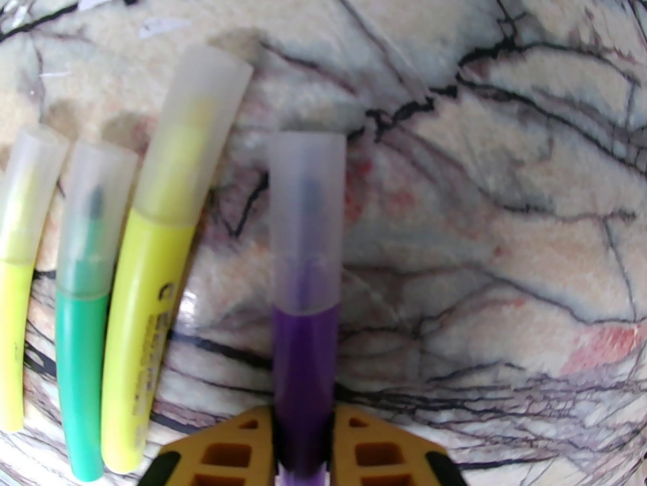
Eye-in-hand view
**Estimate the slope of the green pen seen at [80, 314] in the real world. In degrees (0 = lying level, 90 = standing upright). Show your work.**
Ends: lower [88, 481]; upper [109, 143]
Axis, upper to lower (right, down, forward): [-0.33, 0.93, 0.17]
Up: [0.08, 0.28, -0.96]
Result: 4 deg

